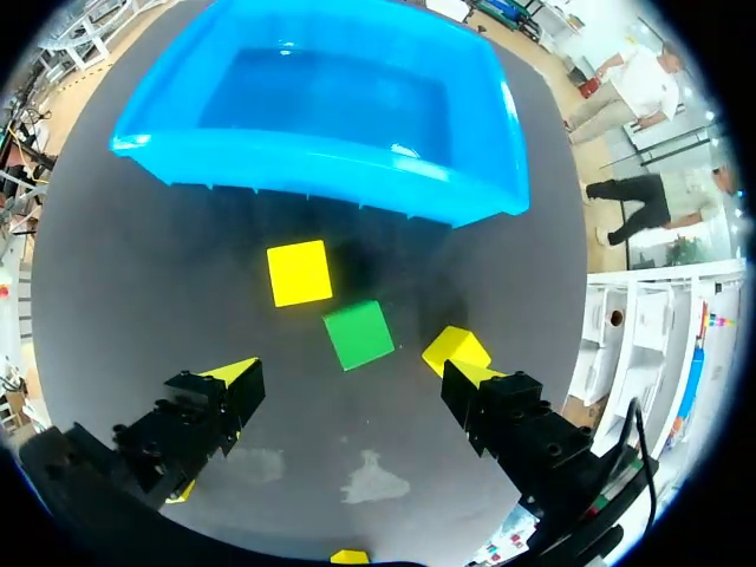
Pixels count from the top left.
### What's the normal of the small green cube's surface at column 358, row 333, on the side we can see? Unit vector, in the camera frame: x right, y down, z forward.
[0.13, -0.04, -0.99]

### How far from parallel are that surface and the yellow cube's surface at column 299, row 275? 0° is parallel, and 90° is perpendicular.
7 degrees.

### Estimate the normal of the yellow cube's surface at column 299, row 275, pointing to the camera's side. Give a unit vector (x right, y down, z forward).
[0.24, 0.02, -0.97]

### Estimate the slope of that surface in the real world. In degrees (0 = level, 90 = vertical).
2 degrees.

